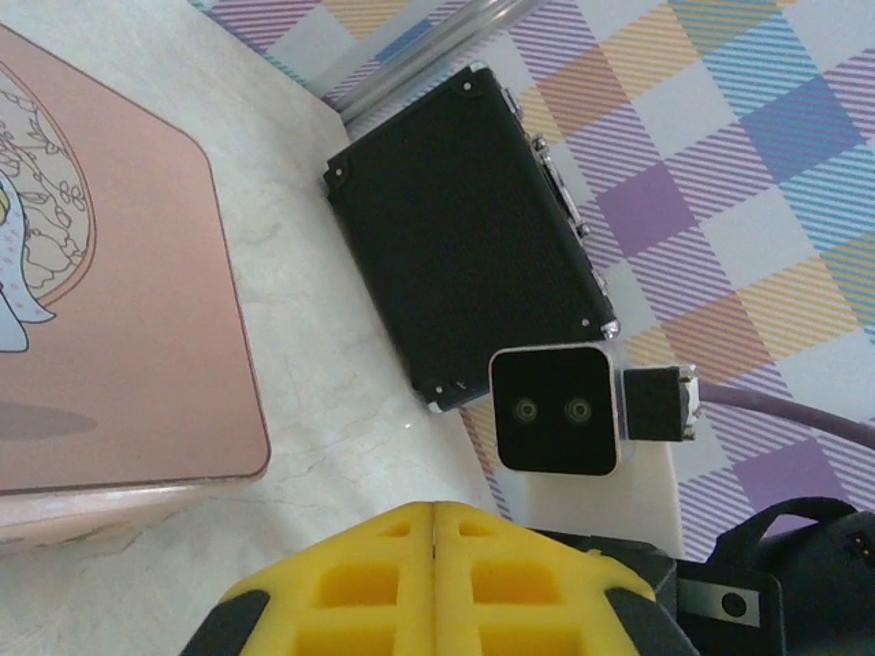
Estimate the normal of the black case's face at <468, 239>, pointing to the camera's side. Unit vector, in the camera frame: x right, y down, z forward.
x=-0.36, y=0.08, z=-0.93
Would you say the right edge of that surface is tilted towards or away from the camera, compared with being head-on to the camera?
towards
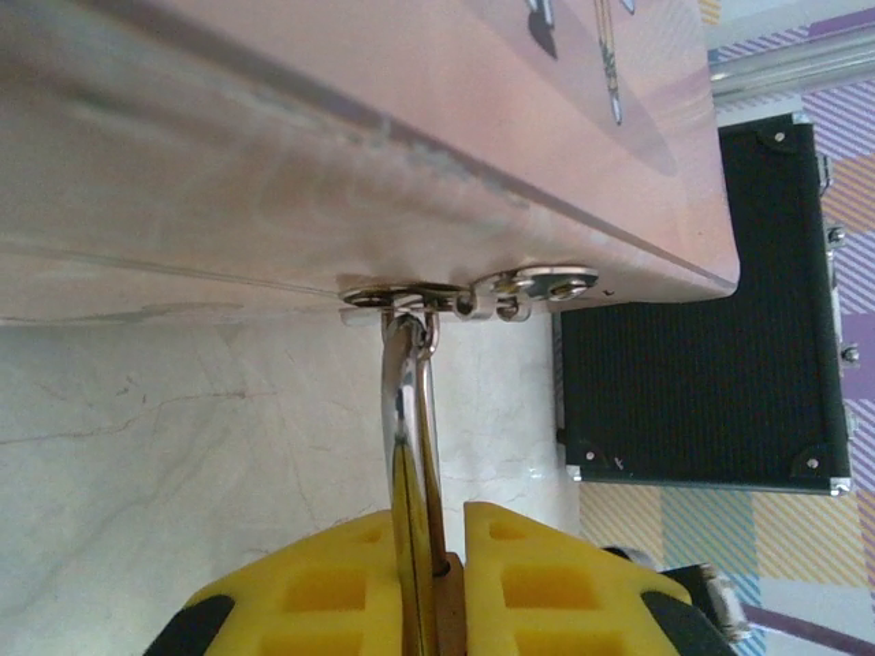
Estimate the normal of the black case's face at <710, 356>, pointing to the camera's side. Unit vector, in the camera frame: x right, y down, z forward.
x=-0.46, y=-0.13, z=-0.88
